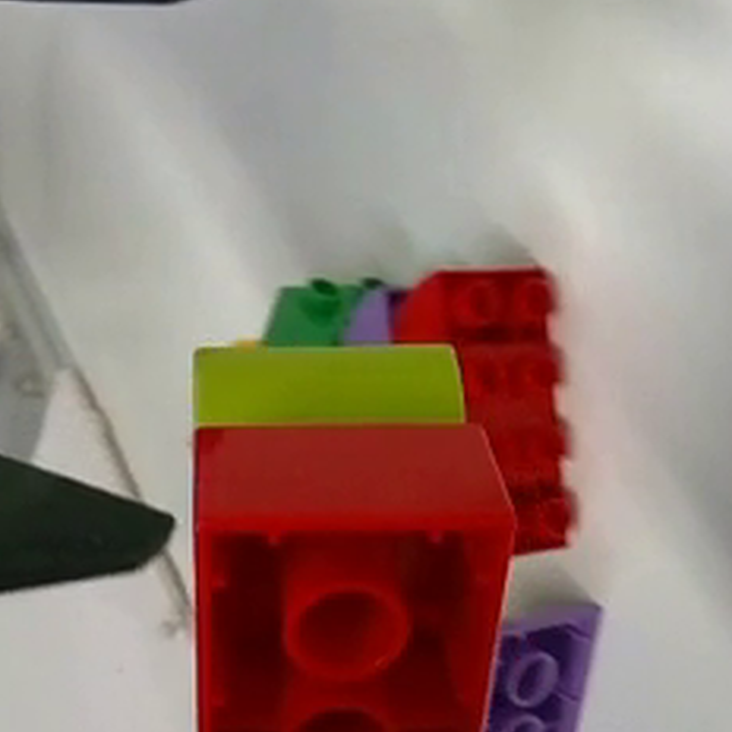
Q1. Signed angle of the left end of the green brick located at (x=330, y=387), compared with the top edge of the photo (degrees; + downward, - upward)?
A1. -1

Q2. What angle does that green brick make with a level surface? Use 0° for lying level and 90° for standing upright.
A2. 60°

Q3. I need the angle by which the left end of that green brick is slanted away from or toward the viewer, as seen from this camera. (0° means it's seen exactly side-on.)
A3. 5° toward

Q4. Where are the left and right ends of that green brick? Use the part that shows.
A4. (x=197, y=385) and (x=466, y=389)

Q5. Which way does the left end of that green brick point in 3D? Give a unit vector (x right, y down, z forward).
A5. [-0.99, -0.02, -0.12]

